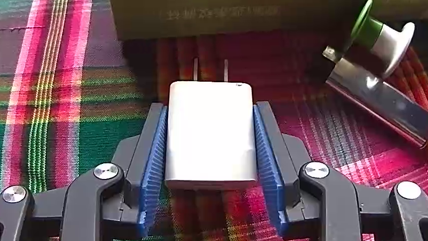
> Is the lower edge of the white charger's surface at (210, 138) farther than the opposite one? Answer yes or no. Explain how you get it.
Normal (right, down, forward): (0.10, -0.38, -0.92)
Result: no
